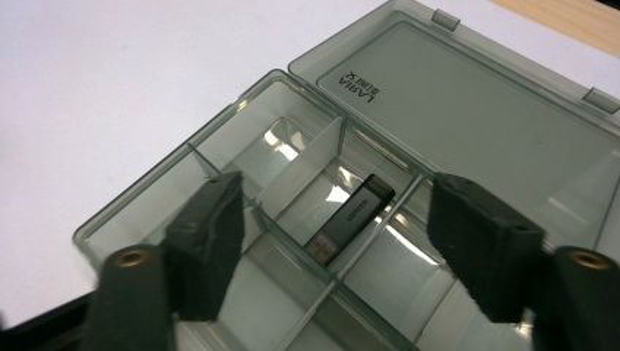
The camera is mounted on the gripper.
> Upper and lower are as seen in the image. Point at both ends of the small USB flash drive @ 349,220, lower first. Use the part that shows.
313,258 and 385,181
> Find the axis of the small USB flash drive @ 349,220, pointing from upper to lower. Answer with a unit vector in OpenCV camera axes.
x=-0.69, y=0.67, z=-0.26
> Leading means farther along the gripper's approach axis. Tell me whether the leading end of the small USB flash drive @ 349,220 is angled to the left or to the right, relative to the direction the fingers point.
Right
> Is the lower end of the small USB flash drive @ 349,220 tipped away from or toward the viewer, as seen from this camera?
Toward
